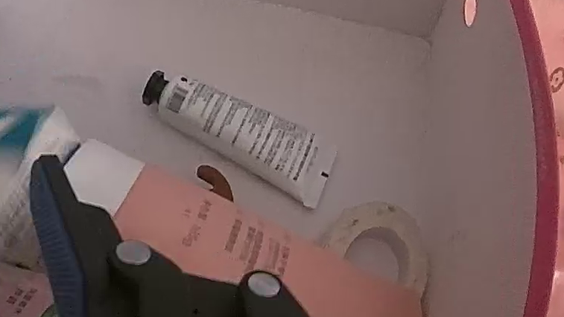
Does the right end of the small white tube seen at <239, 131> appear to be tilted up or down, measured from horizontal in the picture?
down

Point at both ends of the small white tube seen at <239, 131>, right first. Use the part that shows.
<330, 179> and <146, 84>

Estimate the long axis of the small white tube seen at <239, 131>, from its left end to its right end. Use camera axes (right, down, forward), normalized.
[0.89, 0.45, 0.08]

